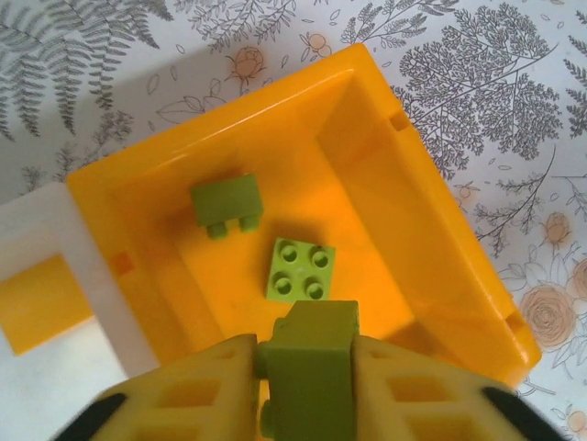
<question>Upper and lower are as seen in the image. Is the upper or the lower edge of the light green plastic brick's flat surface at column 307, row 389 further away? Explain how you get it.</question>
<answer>Normal (right, down, forward): [-0.17, 0.18, -0.97]
Result: the lower edge</answer>
